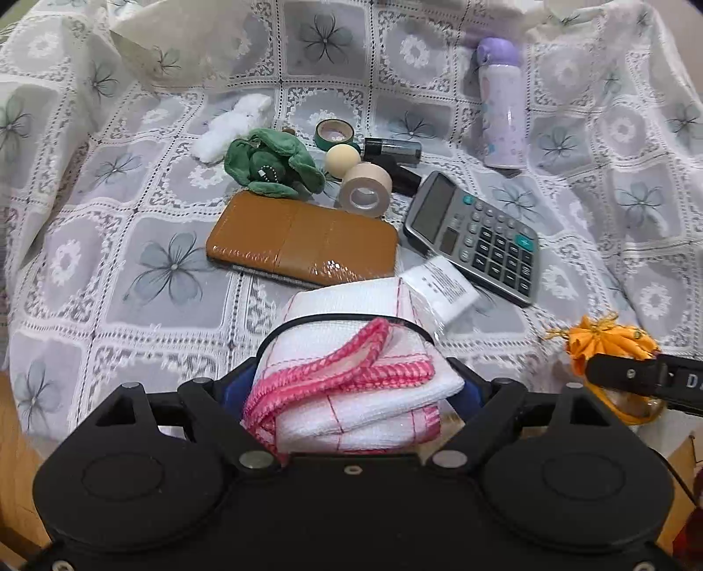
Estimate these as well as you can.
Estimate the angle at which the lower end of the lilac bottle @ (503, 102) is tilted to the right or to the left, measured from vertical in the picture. 3 degrees to the right
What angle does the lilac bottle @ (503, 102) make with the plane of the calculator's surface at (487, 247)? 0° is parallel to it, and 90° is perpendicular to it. 57 degrees
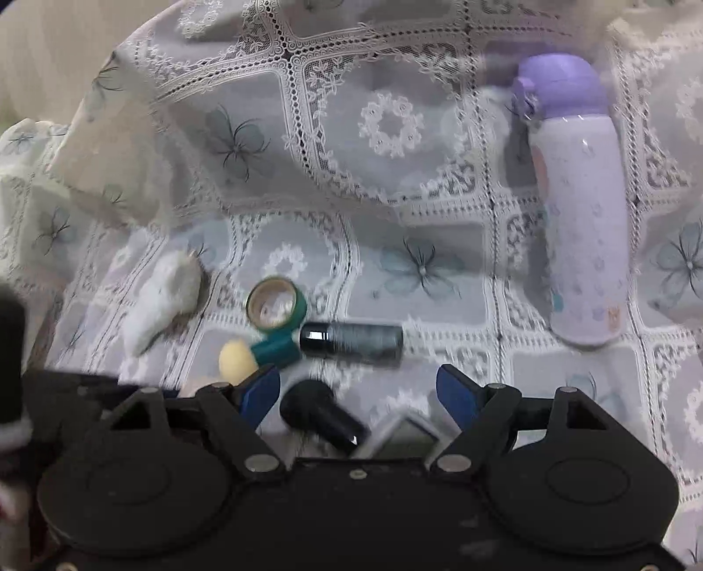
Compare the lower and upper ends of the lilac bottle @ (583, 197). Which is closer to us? the upper end
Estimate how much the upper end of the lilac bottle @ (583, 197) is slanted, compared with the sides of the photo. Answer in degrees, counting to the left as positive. 7
